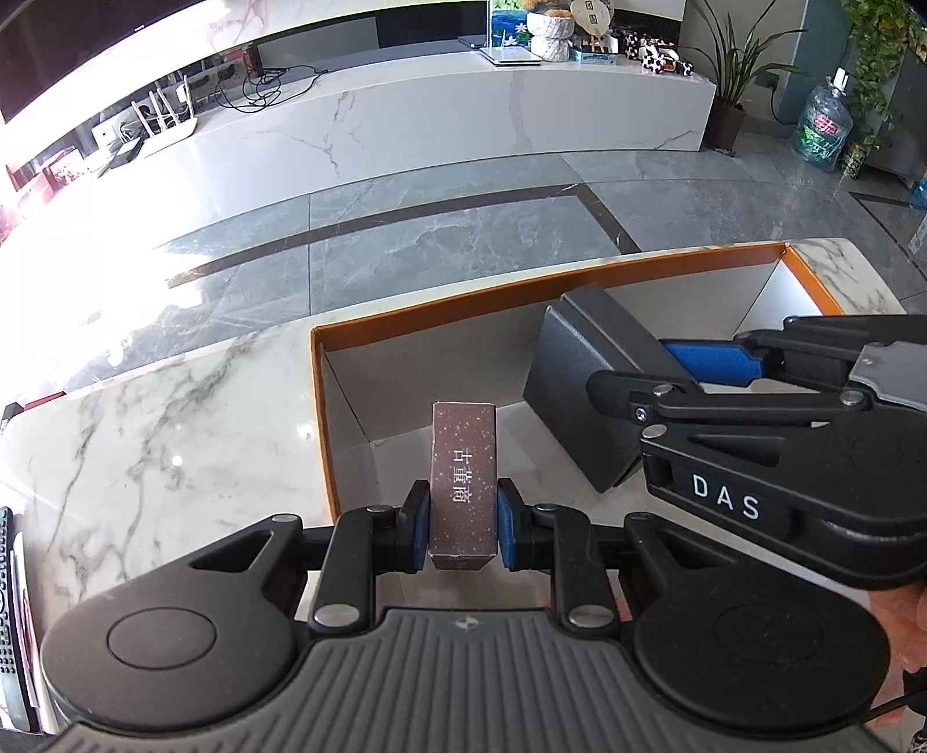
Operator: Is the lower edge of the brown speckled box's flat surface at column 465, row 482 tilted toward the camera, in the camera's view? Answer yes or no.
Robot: yes
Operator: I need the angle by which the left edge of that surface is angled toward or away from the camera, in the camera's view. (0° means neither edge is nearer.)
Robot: 0°
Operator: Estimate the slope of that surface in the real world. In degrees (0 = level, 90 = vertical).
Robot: 2°
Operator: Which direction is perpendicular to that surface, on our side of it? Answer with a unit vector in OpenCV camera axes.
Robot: (-0.01, -0.50, -0.87)
